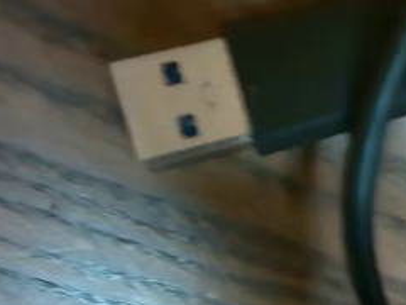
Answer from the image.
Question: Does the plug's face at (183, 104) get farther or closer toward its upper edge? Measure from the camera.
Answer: Closer.

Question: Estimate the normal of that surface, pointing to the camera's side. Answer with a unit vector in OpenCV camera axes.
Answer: x=-0.08, y=0.24, z=-0.97

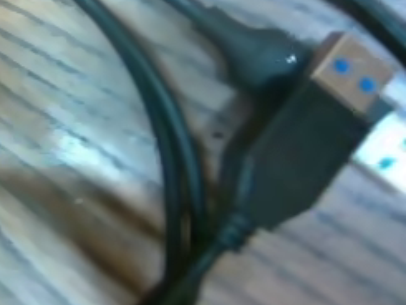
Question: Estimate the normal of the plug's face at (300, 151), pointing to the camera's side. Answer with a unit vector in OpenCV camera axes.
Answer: x=0.44, y=0.07, z=-0.89

